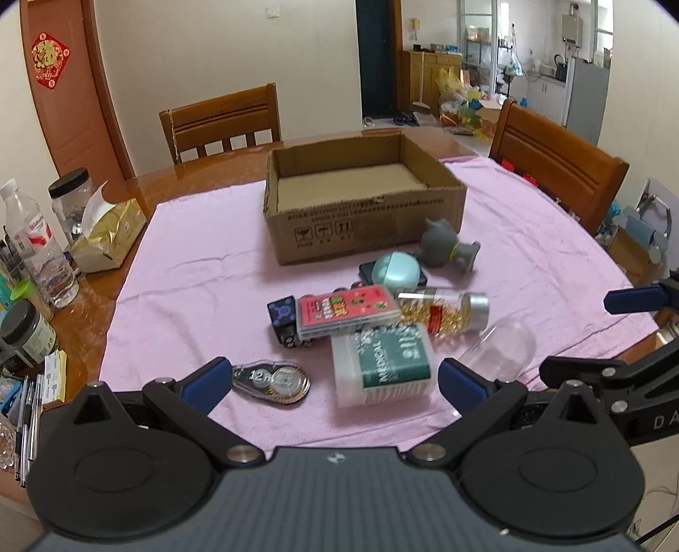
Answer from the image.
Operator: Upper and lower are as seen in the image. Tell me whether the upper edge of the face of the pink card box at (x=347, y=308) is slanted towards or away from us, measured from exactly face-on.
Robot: Away.
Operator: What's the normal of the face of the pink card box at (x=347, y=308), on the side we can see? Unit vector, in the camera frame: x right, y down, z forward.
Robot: [-0.12, -0.89, -0.45]
